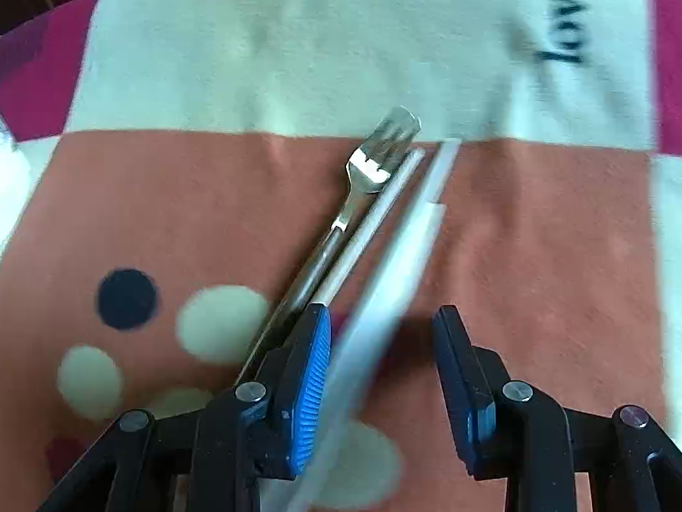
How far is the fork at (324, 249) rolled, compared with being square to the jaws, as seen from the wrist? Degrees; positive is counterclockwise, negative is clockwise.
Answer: -34
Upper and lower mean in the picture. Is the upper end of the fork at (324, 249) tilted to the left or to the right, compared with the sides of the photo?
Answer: Right
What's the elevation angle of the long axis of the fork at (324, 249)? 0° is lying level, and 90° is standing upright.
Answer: 2°
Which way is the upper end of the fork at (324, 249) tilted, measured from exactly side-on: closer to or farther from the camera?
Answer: Farther
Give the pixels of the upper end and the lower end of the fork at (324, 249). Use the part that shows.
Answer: (410, 111) and (241, 388)
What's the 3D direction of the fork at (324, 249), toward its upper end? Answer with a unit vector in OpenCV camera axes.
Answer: x=0.49, y=-0.83, z=0.25
